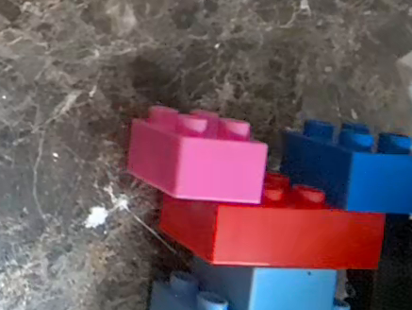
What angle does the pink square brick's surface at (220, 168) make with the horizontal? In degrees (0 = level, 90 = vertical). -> 16 deg
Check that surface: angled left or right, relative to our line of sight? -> right
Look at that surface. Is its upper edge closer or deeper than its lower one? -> closer
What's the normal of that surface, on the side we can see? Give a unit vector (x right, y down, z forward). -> (0.53, 0.23, -0.81)
